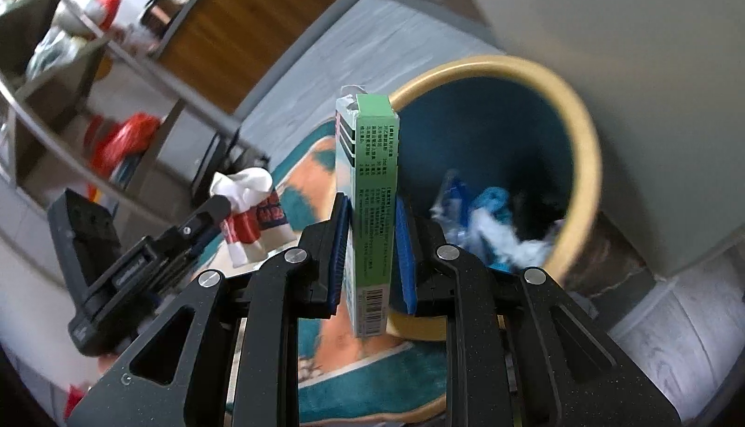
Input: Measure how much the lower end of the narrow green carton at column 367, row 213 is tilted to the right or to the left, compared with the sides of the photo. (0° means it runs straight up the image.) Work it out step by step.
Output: Ends: lower column 368, row 337; upper column 368, row 87
Result: 0 deg.
